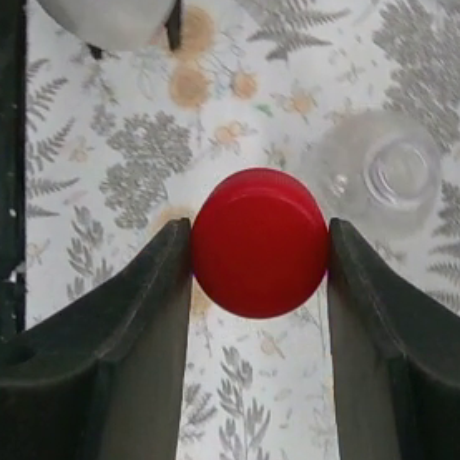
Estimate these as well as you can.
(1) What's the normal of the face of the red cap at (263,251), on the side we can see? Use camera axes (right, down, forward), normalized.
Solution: x=-0.03, y=0.34, z=-0.94
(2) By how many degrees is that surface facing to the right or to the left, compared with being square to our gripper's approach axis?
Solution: 2 deg right
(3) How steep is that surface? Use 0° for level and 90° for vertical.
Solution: 18 deg
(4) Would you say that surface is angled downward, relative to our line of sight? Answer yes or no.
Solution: yes
